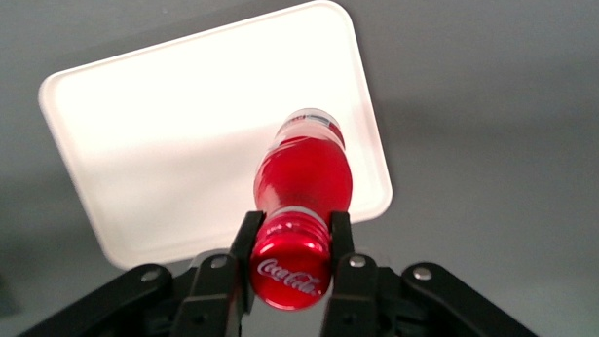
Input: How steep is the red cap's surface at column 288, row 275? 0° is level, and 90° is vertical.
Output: 4°
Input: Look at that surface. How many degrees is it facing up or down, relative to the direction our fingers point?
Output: 6° down
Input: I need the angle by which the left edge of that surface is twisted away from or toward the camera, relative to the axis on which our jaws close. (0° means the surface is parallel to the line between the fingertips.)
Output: 2° toward the camera
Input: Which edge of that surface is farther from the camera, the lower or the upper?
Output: The lower edge
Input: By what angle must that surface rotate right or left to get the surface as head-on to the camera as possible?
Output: Turn it 2° right
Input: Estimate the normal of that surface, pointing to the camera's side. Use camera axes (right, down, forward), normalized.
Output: (0.00, 0.39, -0.92)
